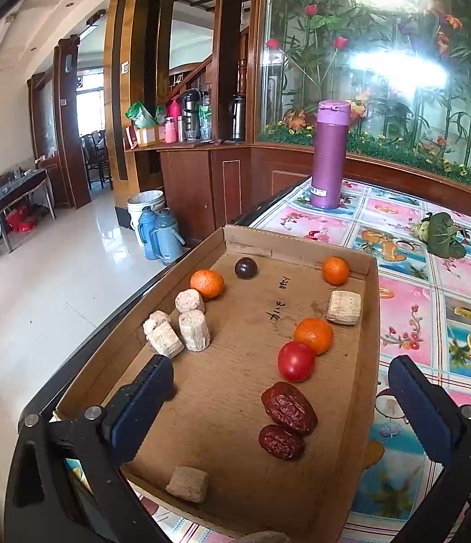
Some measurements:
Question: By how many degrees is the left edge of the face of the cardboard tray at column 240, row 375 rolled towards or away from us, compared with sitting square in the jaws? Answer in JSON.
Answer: {"direction": "towards", "degrees": 2}

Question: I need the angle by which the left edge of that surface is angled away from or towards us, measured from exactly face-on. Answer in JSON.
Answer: {"direction": "away", "degrees": 5}

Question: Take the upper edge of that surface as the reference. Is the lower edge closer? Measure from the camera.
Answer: Yes.

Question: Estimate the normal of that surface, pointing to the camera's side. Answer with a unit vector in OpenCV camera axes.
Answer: [-0.06, -0.80, -0.59]

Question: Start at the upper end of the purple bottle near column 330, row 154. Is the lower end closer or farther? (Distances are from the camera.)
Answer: Farther.

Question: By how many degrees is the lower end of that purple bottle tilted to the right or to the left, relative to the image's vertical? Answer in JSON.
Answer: {"direction": "left", "degrees": 6}

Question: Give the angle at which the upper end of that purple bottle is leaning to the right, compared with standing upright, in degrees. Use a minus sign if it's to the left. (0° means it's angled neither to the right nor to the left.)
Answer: -1

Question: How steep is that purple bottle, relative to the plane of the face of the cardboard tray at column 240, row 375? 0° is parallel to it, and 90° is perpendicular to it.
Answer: 89°.

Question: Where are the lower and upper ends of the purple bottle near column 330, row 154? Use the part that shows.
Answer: column 323, row 208 and column 335, row 99

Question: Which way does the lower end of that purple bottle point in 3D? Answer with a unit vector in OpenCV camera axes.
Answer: [0.06, 0.81, 0.58]

